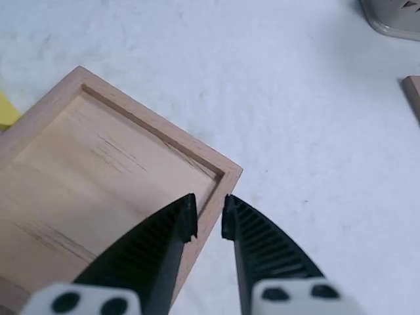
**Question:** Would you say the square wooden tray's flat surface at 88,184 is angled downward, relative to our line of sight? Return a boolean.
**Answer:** False

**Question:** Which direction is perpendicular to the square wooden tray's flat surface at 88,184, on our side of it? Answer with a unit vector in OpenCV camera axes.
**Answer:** (0.24, -0.41, -0.88)

